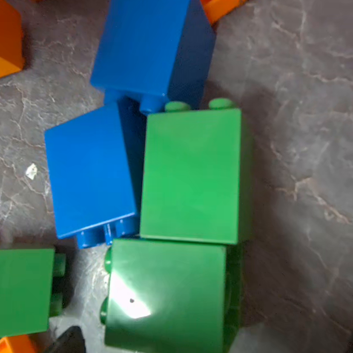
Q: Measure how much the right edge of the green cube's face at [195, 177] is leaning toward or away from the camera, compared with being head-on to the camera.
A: 18° toward
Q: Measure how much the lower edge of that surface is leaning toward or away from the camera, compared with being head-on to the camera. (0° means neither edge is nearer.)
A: 8° toward
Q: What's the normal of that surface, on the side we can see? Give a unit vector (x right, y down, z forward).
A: x=-0.36, y=-0.14, z=-0.92
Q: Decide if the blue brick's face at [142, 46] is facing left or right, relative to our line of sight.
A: left
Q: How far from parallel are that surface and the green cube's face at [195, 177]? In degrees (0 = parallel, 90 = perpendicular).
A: 1°
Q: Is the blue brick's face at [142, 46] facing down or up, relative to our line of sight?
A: up
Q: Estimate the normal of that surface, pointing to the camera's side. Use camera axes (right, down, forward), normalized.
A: x=-0.37, y=-0.15, z=-0.92
